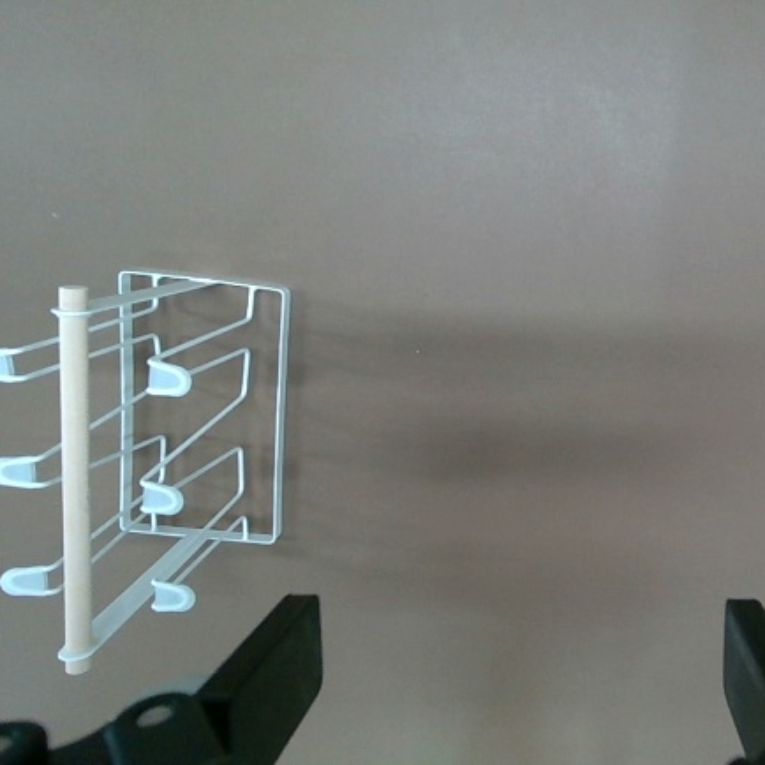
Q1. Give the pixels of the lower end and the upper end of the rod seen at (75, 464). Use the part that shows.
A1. (78, 653) and (72, 286)

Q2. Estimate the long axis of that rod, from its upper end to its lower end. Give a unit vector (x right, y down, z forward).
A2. [-0.08, 0.95, 0.32]

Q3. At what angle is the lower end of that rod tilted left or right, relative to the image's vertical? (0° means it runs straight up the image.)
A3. right by 1 degree

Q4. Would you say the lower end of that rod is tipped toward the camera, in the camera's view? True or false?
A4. false

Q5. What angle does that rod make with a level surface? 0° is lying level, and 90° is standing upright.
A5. 2 degrees

